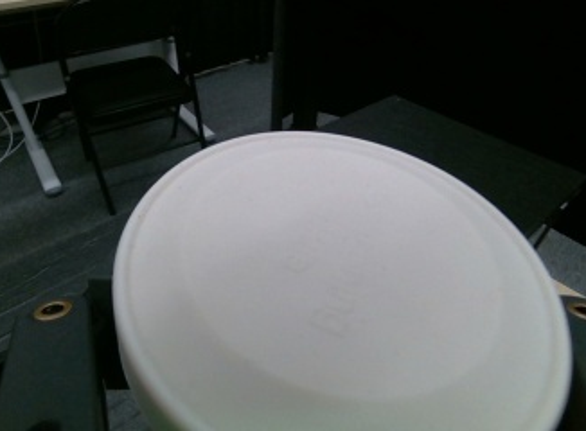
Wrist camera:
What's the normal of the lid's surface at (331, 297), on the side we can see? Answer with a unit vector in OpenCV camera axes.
[0.09, -0.69, -0.71]
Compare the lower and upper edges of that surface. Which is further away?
The upper edge
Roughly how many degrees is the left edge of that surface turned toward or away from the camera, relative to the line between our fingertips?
2 degrees toward the camera
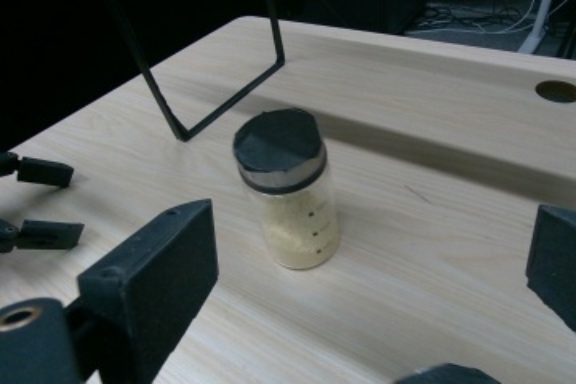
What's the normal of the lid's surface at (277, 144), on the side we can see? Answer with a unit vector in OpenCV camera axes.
[-0.15, -0.63, -0.76]
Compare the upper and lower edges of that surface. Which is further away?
The upper edge
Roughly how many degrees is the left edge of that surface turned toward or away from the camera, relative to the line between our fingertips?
3 degrees away from the camera
